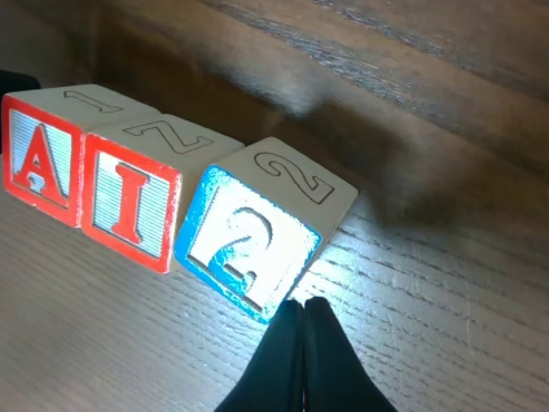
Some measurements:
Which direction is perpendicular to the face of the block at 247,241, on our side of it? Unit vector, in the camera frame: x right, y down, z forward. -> [-0.38, 0.27, -0.89]
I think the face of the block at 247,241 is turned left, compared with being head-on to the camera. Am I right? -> Yes.
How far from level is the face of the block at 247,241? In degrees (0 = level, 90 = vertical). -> 6 degrees.
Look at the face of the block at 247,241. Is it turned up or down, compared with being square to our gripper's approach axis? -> Up.
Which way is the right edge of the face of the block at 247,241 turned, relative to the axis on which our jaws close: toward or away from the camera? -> Toward.
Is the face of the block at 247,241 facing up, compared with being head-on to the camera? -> No.
